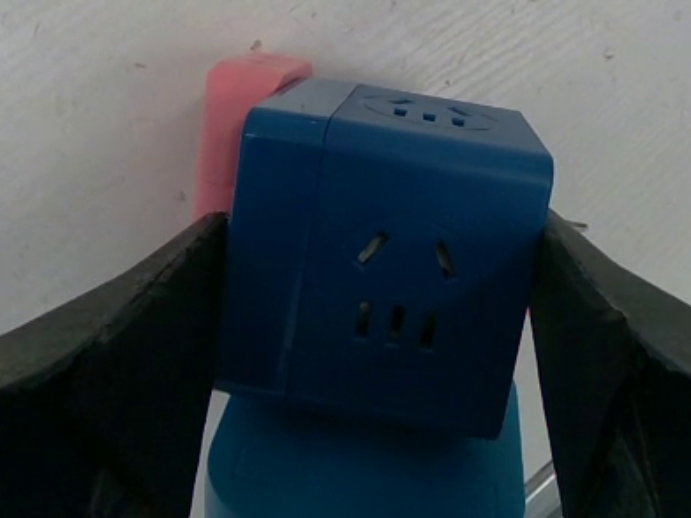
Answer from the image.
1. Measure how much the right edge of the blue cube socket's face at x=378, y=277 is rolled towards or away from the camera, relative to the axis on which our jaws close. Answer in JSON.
{"direction": "towards", "degrees": 2}
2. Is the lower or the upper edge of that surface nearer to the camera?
upper
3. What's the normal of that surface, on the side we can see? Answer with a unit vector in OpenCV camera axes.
x=-0.13, y=0.35, z=-0.93
